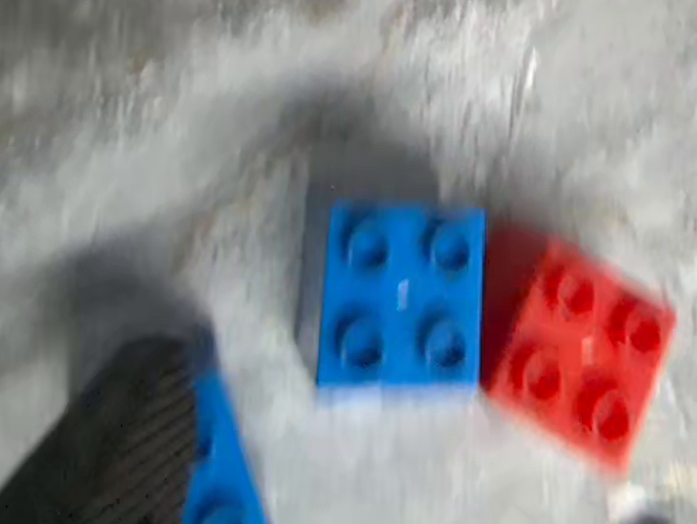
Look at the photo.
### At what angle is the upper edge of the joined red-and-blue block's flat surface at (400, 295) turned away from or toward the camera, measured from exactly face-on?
toward by 8°

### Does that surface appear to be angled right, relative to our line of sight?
yes

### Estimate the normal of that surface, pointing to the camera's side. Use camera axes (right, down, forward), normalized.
[0.14, 0.12, -0.98]

